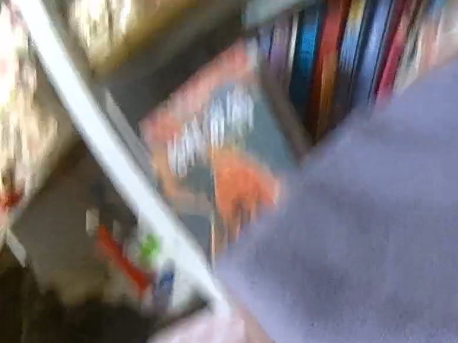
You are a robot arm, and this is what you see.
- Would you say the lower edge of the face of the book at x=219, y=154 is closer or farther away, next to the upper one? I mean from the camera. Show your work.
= Normal (right, down, forward): x=-0.59, y=0.28, z=-0.76
Result: farther away
